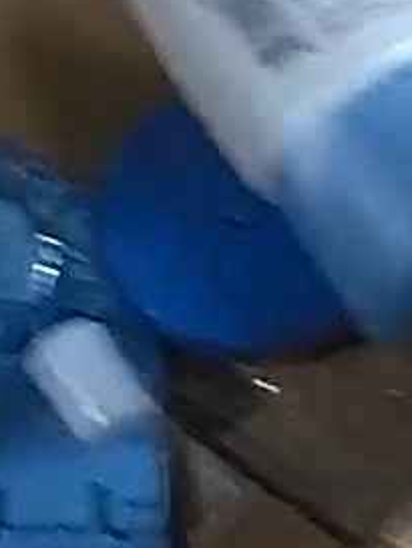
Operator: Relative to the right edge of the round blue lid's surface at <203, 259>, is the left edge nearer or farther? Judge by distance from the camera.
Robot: farther
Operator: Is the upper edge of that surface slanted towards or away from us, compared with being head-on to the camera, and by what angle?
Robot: away by 17°
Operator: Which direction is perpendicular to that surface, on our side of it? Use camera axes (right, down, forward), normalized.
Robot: x=-0.16, y=-0.28, z=-0.95
